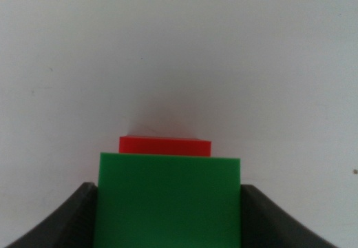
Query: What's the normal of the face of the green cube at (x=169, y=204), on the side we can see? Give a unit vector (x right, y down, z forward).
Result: (0.08, -0.23, -0.97)
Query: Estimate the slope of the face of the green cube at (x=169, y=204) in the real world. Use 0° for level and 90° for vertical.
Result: 13 deg
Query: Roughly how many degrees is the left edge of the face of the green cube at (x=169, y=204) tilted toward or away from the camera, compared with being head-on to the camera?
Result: toward the camera by 3 deg
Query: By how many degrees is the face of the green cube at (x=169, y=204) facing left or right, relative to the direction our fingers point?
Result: left by 1 deg
